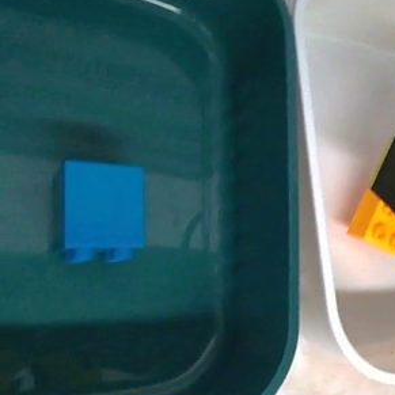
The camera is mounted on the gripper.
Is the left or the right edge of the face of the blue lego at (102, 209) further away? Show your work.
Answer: Normal (right, down, forward): x=0.30, y=-0.19, z=-0.93
Result: Right
